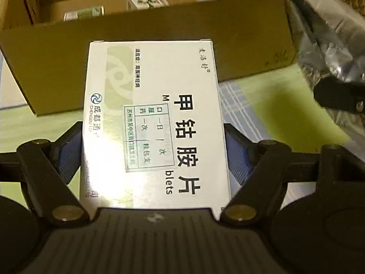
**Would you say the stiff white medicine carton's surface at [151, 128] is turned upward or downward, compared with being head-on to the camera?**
upward

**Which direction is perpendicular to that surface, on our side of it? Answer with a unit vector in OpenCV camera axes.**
[0.10, -0.26, -0.96]

